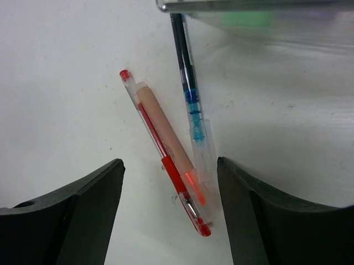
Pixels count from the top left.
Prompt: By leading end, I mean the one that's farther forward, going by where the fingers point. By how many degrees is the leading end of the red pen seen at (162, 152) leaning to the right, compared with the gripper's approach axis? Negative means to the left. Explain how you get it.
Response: Ends: upper (122, 70); lower (205, 237)
Axis, lower to upper (right, down, forward): x=-0.45, y=-0.86, z=0.22
Fingers: x=0.00, y=-0.76, z=0.65
Result: -29

